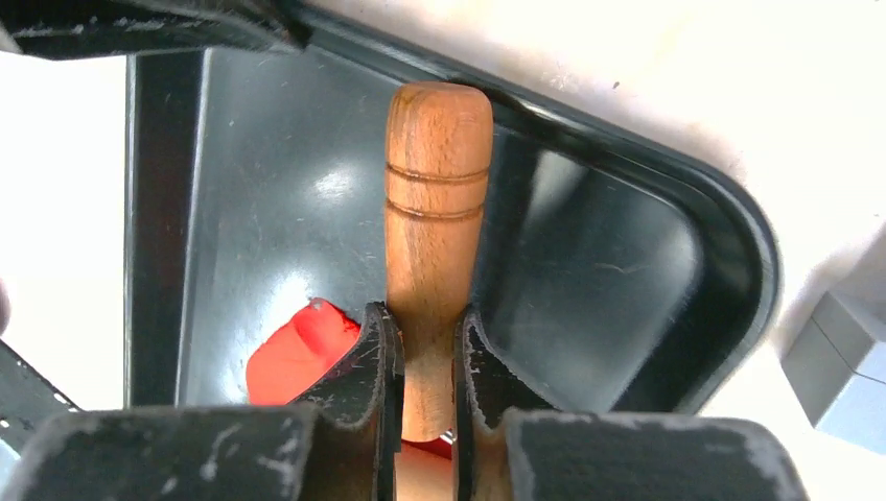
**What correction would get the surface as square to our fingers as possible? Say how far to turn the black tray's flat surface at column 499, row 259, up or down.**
turn it down by 30°

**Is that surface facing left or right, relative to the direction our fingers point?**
left

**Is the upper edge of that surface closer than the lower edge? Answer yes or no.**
yes

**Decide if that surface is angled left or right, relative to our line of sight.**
left

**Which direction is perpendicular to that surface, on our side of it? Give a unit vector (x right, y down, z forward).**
(-0.38, 0.31, -0.87)

